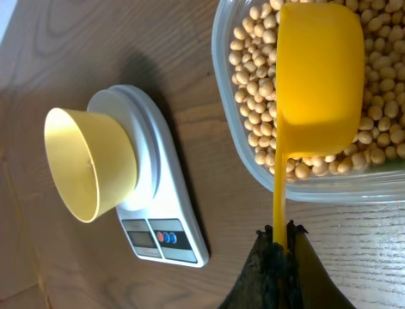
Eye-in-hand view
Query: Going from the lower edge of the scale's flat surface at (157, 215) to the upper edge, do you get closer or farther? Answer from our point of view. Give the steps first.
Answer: Normal (right, down, forward): [-0.72, 0.31, -0.63]
Result: closer
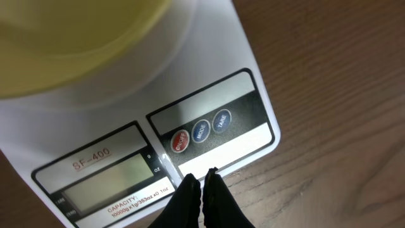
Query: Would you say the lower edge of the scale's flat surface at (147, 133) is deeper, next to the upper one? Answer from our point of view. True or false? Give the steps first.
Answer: Normal (right, down, forward): [0.17, 0.24, -0.96]
Result: true
